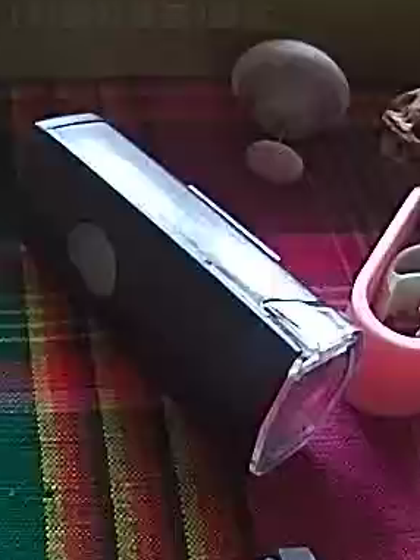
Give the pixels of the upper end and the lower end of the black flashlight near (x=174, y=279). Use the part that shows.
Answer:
(x=27, y=129) and (x=317, y=433)
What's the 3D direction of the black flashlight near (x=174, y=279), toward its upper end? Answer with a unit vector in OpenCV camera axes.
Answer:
x=-0.62, y=-0.63, z=0.48
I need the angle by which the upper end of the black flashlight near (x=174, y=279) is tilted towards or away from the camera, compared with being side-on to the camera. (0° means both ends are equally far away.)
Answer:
32 degrees away from the camera
